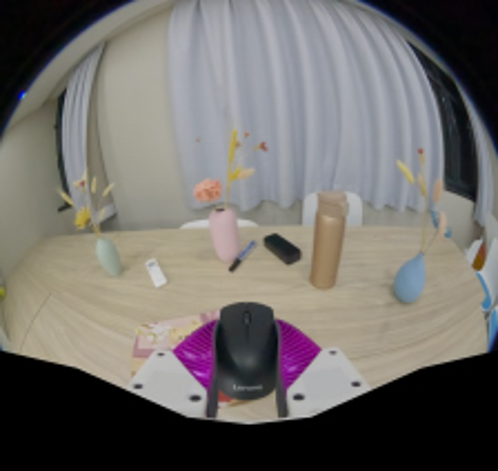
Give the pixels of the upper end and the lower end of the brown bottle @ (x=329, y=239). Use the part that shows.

(x=333, y=190) and (x=321, y=288)

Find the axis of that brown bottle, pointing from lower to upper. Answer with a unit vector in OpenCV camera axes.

(-0.10, -0.88, -0.47)

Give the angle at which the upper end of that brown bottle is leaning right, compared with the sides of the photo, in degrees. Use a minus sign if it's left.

7

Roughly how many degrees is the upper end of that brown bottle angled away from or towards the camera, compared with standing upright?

0°

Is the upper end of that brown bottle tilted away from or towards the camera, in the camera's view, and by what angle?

31° towards

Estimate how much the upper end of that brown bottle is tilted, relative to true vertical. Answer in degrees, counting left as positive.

1

